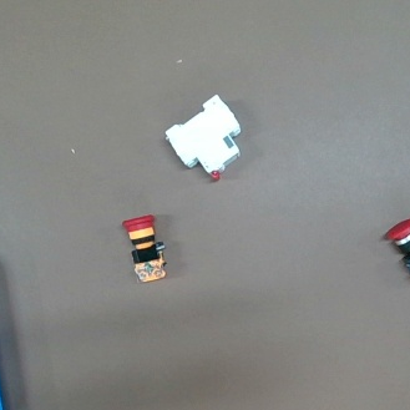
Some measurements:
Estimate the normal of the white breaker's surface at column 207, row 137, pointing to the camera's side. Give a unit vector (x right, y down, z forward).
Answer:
x=-0.12, y=-0.02, z=-0.99
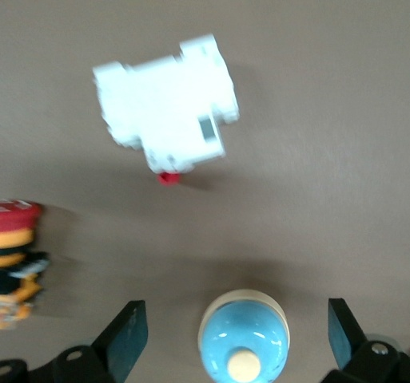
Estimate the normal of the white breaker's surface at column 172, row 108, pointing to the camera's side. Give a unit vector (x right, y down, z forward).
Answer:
x=-0.12, y=0.07, z=-0.99
